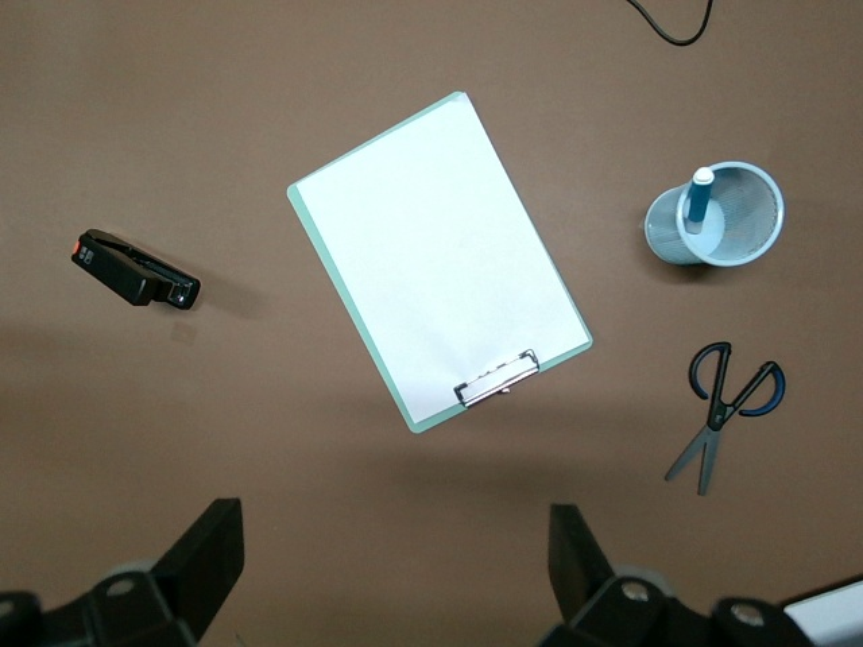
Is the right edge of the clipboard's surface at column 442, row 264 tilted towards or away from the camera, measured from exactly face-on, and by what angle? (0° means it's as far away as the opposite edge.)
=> 5 degrees towards
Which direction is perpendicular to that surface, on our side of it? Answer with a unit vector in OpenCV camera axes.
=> x=-0.11, y=0.05, z=-0.99
